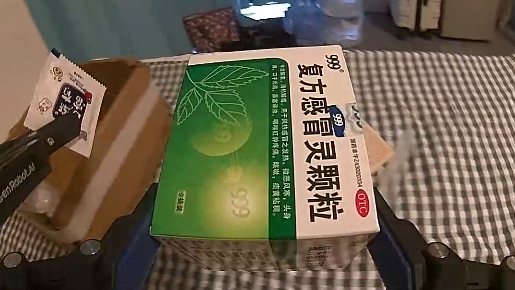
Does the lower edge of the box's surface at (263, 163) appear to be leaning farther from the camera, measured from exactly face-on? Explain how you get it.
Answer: Normal (right, down, forward): (-0.11, -0.50, -0.86)
Result: no
